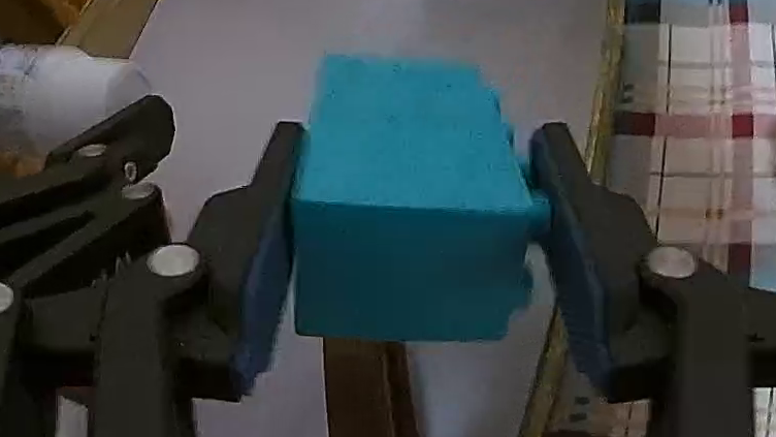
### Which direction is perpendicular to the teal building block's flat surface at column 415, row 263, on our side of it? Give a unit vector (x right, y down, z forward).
(-0.02, 0.62, -0.78)

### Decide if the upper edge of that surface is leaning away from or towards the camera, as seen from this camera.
Towards the camera.

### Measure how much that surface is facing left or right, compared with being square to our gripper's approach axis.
1° right.

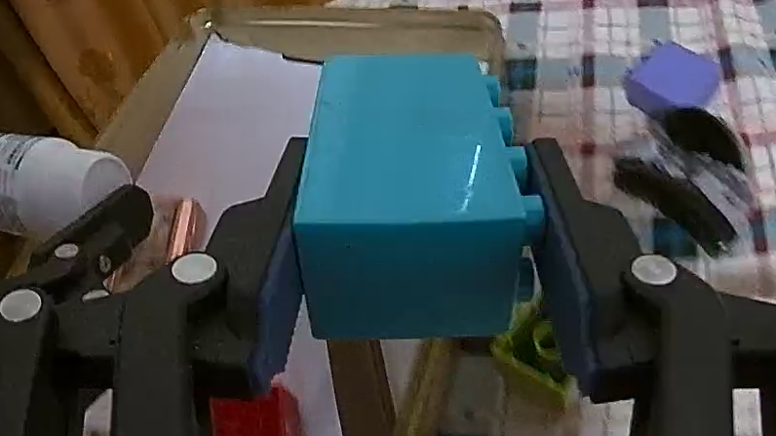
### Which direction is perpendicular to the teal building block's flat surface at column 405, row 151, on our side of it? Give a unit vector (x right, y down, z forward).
(-0.03, -0.67, -0.74)

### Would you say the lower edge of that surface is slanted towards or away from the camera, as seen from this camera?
Towards the camera.

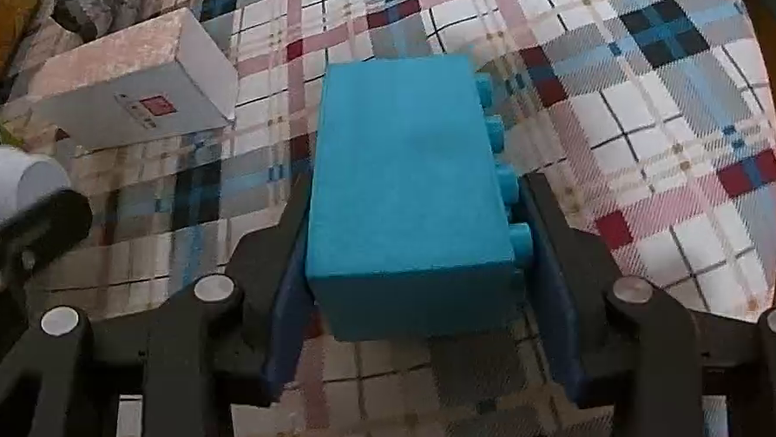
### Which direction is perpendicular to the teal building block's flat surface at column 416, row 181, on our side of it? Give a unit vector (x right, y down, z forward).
(-0.09, -0.54, -0.84)

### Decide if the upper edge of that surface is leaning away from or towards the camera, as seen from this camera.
Away from the camera.

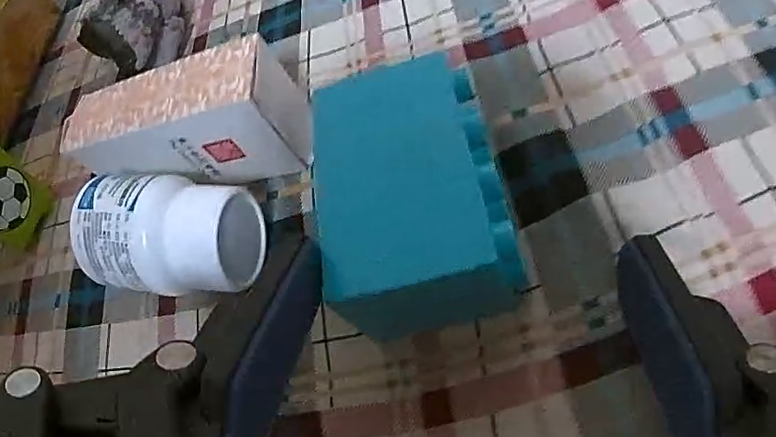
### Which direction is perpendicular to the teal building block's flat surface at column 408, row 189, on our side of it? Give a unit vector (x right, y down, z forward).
(-0.32, -0.49, -0.81)

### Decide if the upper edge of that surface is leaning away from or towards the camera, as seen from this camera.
Away from the camera.

